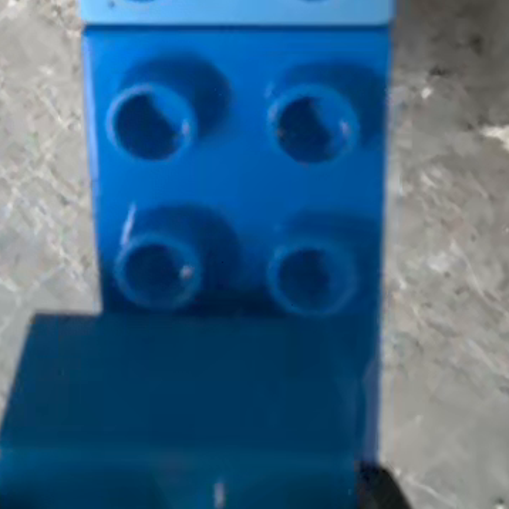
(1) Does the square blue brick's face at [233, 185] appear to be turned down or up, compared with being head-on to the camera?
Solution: down
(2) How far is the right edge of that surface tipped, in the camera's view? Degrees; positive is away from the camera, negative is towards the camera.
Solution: -4
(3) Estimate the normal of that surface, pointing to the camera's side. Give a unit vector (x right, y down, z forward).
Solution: x=-0.04, y=0.51, z=-0.86
